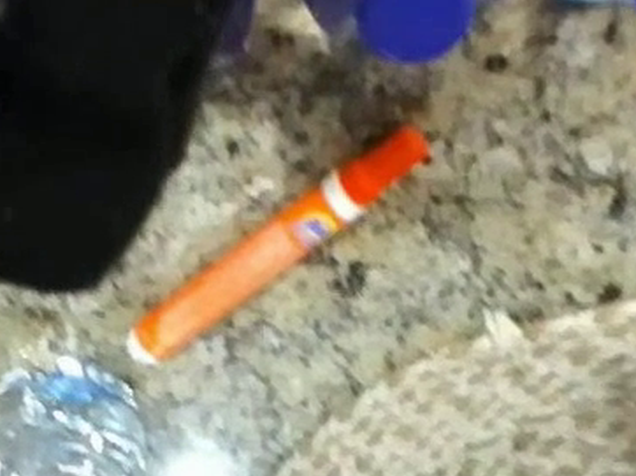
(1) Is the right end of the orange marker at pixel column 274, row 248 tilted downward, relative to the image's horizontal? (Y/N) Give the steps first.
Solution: Ends: right column 422, row 135; left column 132, row 356
Result: N
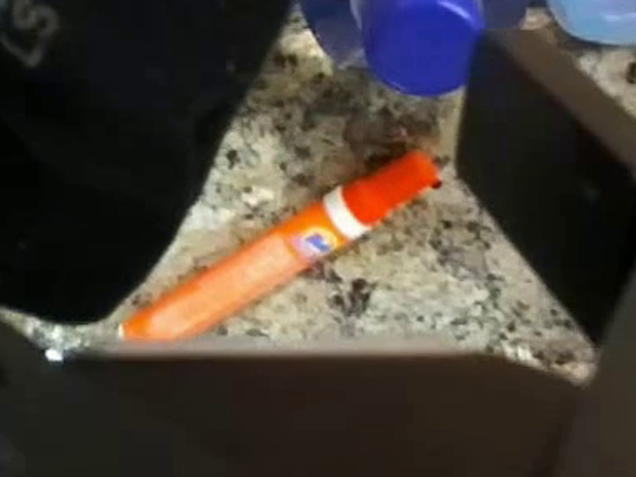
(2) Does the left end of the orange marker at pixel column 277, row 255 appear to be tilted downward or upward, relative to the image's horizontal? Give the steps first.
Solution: Ends: left column 127, row 346; right column 432, row 161
Result: down
